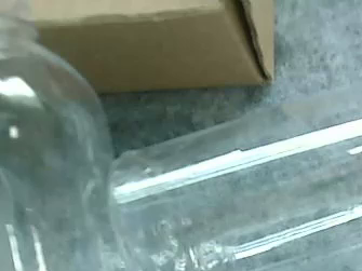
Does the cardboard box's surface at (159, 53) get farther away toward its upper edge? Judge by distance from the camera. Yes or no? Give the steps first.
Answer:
Normal (right, down, forward): (0.01, 0.96, -0.29)
Result: No
